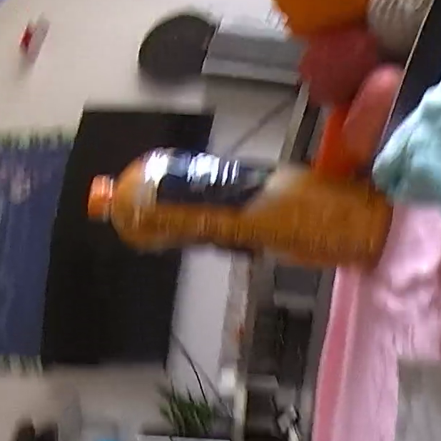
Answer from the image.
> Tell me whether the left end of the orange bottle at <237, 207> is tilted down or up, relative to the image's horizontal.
up
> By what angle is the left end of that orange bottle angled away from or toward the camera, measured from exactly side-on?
away from the camera by 6°
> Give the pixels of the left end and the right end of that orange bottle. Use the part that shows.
<90, 193> and <387, 235>
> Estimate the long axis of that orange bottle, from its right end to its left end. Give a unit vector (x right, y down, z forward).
[-0.98, -0.18, 0.12]
